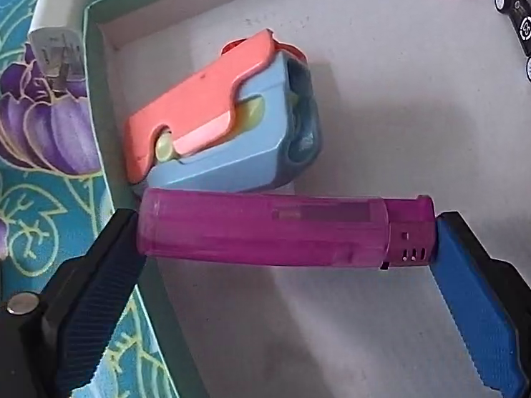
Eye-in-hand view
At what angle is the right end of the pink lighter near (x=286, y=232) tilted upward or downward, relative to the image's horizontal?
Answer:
3 degrees down
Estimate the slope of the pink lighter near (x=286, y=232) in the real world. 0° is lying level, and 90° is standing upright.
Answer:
6 degrees
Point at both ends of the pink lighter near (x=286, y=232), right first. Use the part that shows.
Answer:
(x=435, y=235) and (x=138, y=218)
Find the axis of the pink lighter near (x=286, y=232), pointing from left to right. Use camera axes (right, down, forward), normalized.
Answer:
x=1.00, y=0.06, z=-0.03
